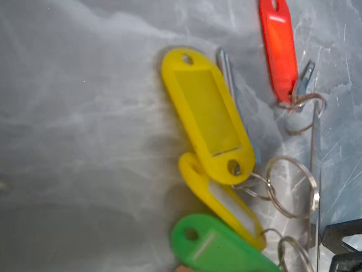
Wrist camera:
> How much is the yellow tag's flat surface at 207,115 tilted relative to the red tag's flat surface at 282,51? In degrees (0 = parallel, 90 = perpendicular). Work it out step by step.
Normal (right, down, forward): [0.32, -0.32, -0.89]
Other normal: [0.35, -0.03, -0.94]
Result: 17 degrees
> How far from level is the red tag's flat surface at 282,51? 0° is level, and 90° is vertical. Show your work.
Normal (right, down, forward): [0.35, -0.03, -0.94]
Up: [0.41, -0.06, -0.91]
Result: 4 degrees
